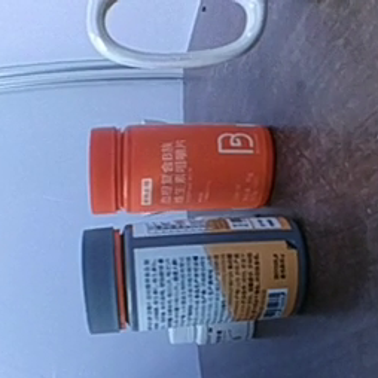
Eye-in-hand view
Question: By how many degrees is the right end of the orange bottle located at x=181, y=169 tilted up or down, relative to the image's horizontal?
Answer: up by 1 degree

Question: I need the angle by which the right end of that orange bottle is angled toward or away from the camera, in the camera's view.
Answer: away from the camera by 6 degrees

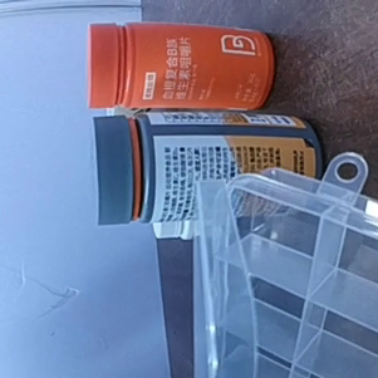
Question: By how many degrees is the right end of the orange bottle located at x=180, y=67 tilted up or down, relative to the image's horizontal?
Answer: down by 3 degrees

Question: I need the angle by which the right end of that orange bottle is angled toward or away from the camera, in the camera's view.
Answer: away from the camera by 14 degrees

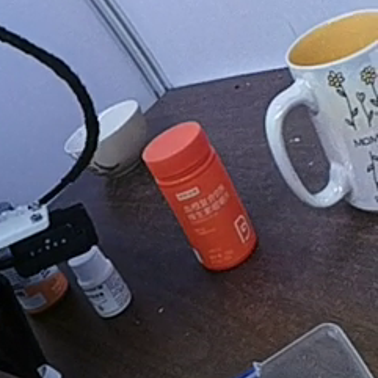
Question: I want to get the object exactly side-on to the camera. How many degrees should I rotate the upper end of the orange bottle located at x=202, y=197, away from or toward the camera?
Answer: turn it away from the camera by 26 degrees

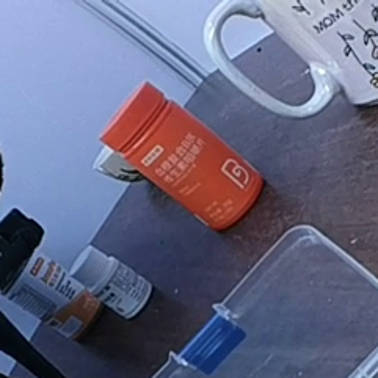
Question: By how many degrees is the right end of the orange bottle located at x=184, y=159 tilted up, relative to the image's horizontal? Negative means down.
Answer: -38

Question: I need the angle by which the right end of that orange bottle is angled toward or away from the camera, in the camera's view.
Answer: away from the camera by 13 degrees

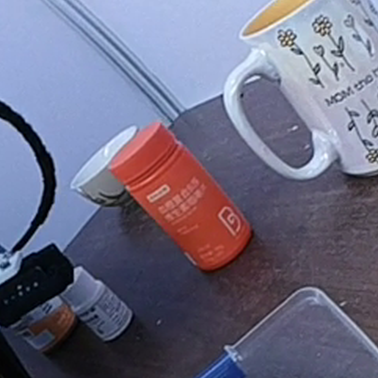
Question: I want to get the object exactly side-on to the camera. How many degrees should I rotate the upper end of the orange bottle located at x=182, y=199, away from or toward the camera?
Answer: turn it away from the camera by 18 degrees

